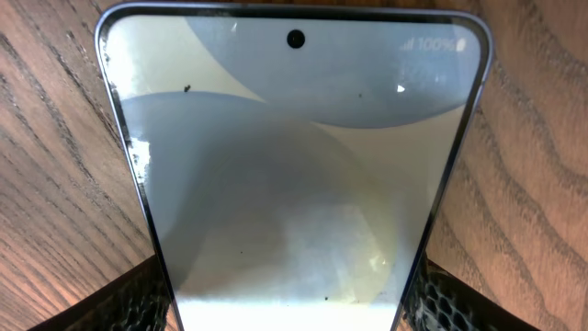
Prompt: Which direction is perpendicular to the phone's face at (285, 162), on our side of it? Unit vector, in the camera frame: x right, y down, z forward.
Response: x=-0.01, y=0.50, z=-0.87

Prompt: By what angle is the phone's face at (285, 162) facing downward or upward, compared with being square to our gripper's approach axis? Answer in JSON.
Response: {"direction": "down", "degrees": 4}

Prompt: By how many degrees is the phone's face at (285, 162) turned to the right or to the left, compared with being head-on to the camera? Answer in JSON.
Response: {"direction": "left", "degrees": 2}

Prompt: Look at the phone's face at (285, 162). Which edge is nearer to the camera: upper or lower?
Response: upper

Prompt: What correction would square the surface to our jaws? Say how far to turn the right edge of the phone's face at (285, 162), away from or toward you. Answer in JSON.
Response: {"turn": "none", "degrees": 0}

